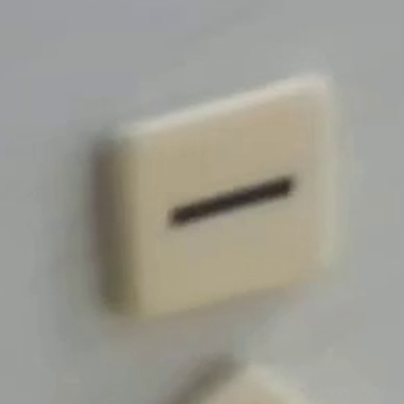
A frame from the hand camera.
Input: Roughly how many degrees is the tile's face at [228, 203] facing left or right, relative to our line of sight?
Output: right by 31°
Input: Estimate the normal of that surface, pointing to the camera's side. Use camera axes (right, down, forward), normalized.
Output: x=0.50, y=0.10, z=-0.86
